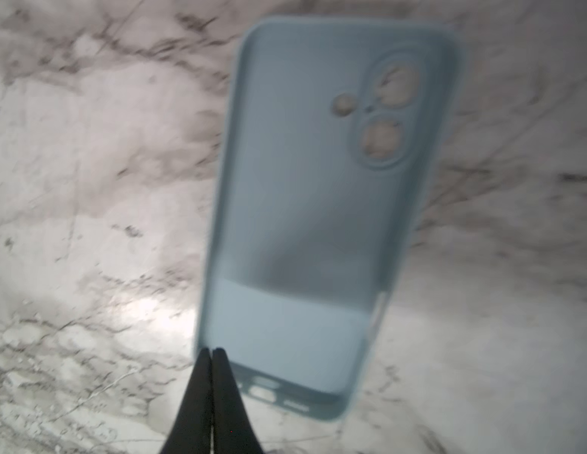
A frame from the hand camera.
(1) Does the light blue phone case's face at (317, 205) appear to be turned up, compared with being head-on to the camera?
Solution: no
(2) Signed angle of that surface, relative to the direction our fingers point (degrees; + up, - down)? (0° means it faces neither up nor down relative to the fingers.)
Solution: 15
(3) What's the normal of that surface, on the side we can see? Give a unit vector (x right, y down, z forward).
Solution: (0.06, 0.22, -0.97)
